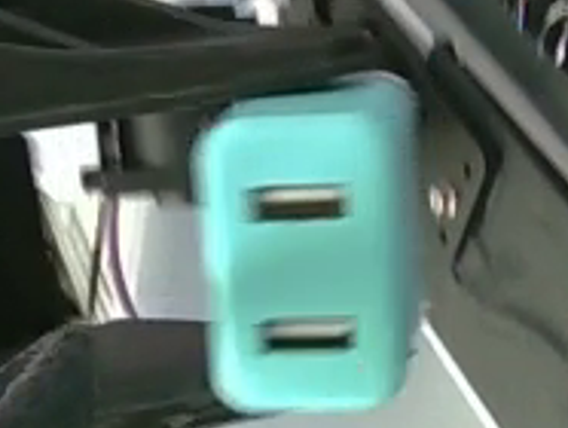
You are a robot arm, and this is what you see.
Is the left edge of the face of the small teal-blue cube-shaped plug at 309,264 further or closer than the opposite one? further
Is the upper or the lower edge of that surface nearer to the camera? upper
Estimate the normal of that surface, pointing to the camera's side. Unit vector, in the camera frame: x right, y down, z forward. x=-0.27, y=0.24, z=-0.93
